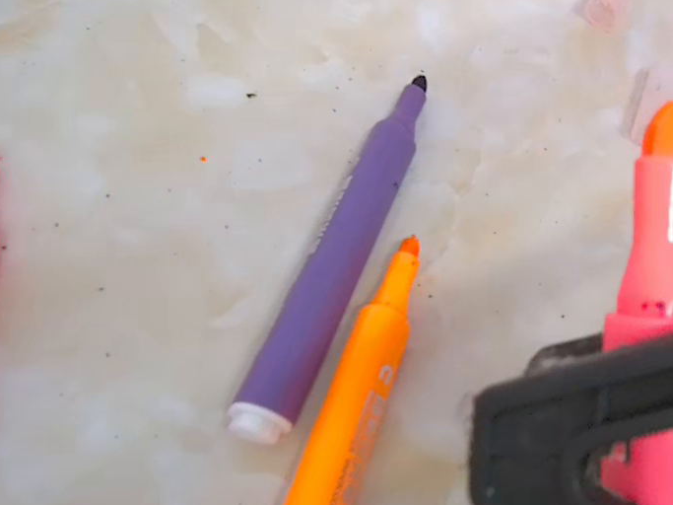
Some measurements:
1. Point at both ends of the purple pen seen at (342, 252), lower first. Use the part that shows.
(252, 441) and (425, 77)
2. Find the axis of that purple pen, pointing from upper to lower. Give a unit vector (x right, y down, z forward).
[-0.39, 0.82, -0.43]
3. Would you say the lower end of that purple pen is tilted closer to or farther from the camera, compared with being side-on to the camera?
Closer to the camera
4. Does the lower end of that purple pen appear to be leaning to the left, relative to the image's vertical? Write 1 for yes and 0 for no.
1
